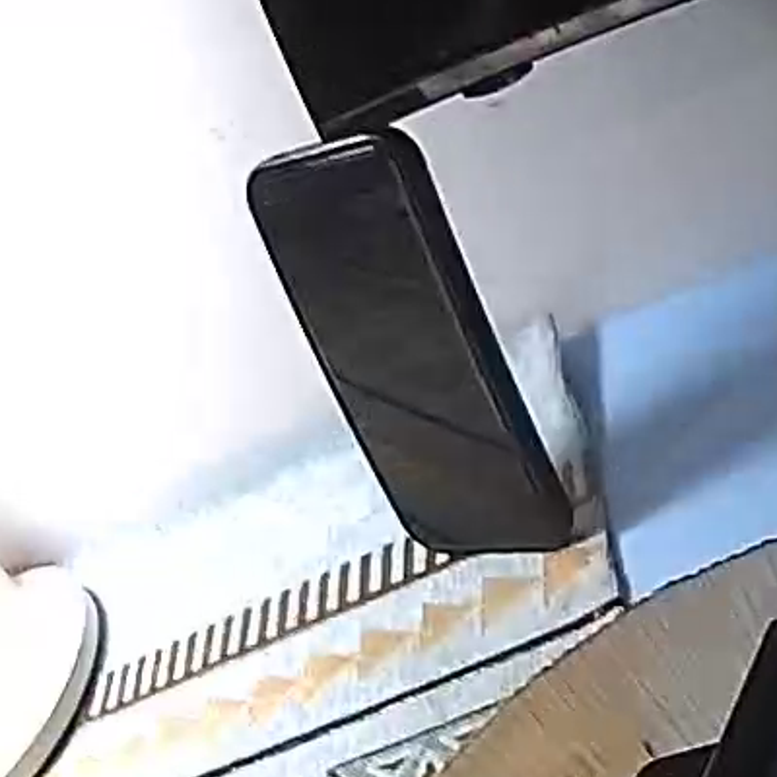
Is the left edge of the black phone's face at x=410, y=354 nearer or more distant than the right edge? more distant
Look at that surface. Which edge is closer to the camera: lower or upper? the upper edge
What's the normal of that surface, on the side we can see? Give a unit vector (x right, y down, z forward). (-0.50, 0.57, -0.65)
